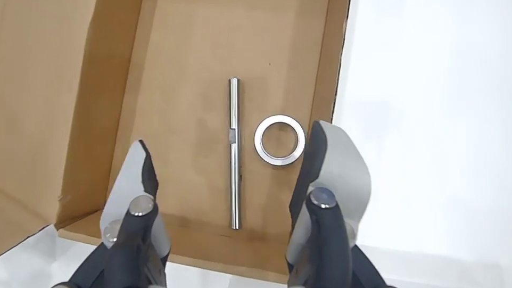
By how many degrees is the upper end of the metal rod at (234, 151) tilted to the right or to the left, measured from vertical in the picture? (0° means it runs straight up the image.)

1° to the left

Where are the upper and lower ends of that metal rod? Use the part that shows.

(233, 77) and (236, 229)

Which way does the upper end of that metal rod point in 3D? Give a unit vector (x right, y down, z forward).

(-0.02, -1.00, 0.01)

